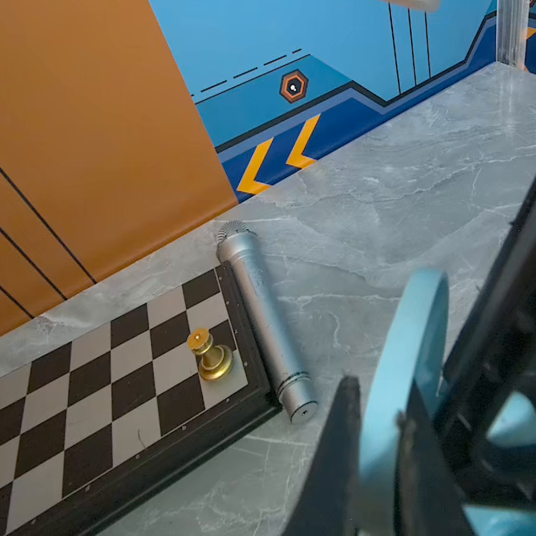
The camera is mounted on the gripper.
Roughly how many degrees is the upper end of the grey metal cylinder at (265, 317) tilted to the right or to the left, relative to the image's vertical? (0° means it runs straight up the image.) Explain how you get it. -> Ends: upper (228, 222); lower (305, 421)
Result: 21° to the left
